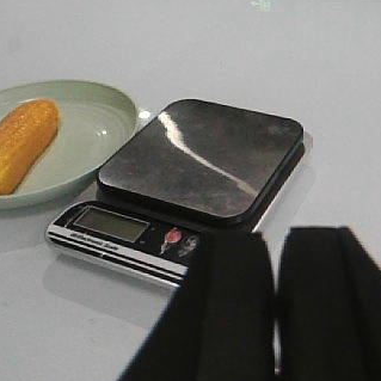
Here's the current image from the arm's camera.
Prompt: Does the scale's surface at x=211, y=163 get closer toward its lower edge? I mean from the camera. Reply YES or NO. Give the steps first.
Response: Normal (right, down, forward): (-0.10, -0.77, -0.63)
Result: YES

